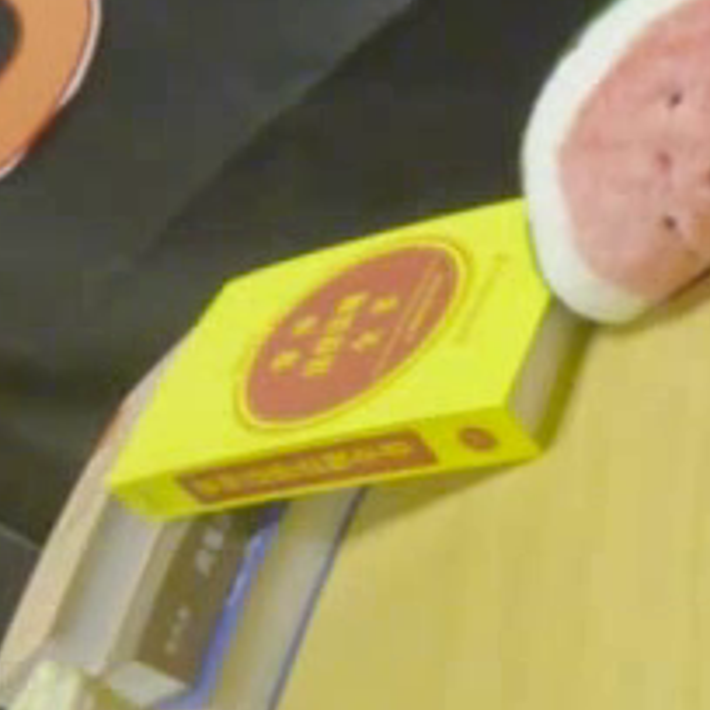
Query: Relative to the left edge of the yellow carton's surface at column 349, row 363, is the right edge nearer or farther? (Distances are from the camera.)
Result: nearer
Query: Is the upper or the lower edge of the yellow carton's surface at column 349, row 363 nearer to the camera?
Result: the lower edge
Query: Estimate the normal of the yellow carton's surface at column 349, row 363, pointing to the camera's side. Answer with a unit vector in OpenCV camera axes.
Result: x=-0.53, y=-0.64, z=-0.56
